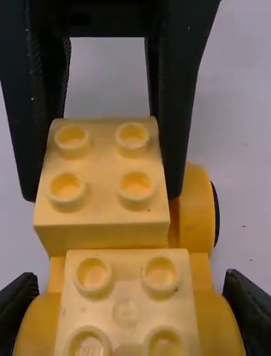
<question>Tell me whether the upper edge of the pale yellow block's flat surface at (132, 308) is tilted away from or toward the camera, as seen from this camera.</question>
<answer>away from the camera</answer>
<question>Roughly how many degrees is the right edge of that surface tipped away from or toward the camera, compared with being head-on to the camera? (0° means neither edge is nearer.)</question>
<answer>toward the camera by 1°</answer>
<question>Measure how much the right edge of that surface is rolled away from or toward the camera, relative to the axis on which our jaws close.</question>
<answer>toward the camera by 1°</answer>
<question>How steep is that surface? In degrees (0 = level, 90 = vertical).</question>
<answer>2°</answer>
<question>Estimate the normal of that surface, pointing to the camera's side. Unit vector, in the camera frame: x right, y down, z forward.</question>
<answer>[-0.01, -0.57, -0.82]</answer>
